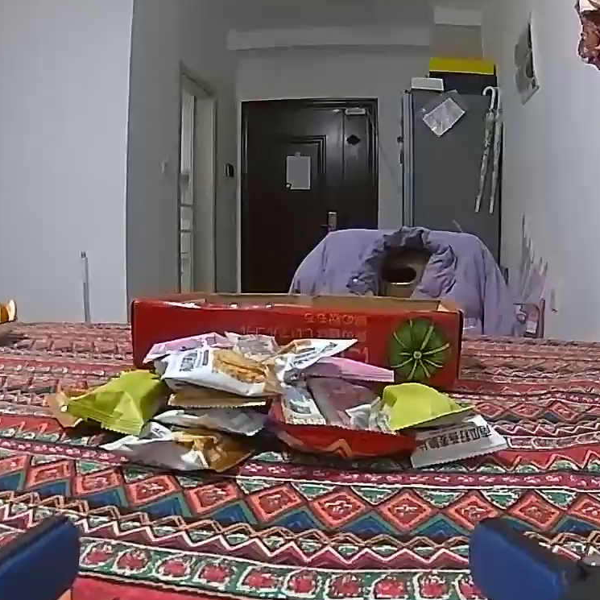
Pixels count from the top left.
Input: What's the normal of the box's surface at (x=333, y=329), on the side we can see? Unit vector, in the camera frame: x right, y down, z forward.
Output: [-0.17, 0.12, -0.98]
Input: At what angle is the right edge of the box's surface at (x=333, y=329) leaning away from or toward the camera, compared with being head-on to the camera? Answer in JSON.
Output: {"direction": "toward", "degrees": 7}
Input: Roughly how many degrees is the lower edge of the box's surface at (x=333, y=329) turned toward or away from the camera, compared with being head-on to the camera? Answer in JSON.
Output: {"direction": "away", "degrees": 10}
